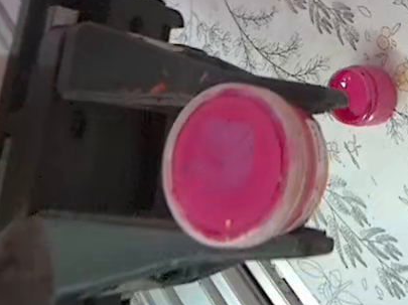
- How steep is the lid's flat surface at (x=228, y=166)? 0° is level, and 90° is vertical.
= 23°
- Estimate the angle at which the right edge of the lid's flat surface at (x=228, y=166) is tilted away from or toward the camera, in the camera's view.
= 19° toward
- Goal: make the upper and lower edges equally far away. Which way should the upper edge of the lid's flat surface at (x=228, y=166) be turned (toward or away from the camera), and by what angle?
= Turn it 5° away from the camera
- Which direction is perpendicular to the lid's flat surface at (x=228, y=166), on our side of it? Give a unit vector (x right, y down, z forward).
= x=-0.35, y=0.06, z=-0.93
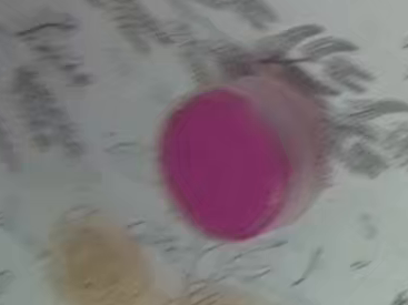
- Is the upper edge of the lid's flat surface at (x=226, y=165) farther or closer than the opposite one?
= Closer
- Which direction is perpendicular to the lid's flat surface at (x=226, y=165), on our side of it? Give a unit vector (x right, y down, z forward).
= x=-0.74, y=0.18, z=-0.65
